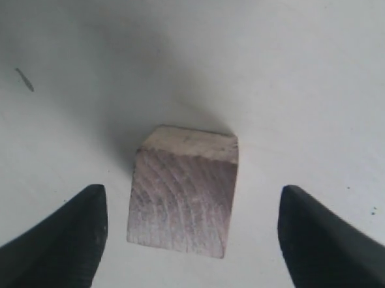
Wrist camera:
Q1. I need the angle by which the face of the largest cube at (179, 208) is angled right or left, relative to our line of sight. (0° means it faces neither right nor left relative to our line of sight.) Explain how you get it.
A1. Normal (right, down, forward): x=-0.11, y=0.23, z=-0.97
Result: left by 10 degrees

